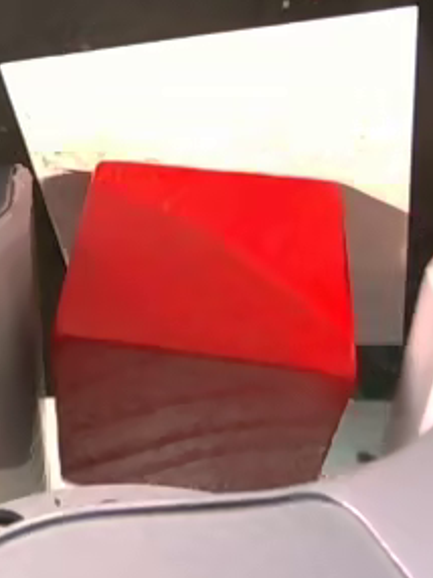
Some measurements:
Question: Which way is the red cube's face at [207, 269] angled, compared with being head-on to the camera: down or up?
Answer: Up

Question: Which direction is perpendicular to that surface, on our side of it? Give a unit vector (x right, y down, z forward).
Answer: x=0.09, y=-0.63, z=-0.77

